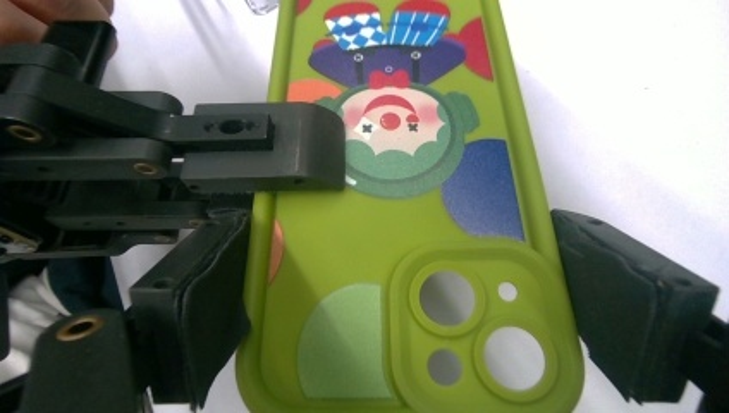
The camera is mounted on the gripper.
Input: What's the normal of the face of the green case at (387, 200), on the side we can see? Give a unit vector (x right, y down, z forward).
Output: [-0.02, -0.36, -0.93]
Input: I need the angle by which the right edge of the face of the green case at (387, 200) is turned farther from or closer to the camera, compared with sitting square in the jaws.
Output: closer to the camera by 2°
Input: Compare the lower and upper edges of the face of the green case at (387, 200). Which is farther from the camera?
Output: the upper edge
